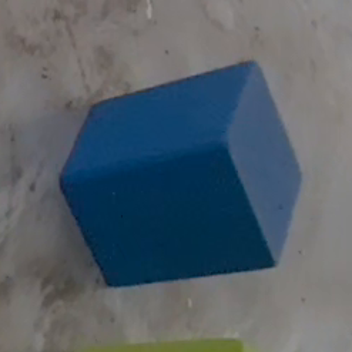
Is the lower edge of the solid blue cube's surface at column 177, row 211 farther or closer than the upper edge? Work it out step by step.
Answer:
Normal (right, down, forward): [-0.19, 0.54, -0.82]
Result: Farther.
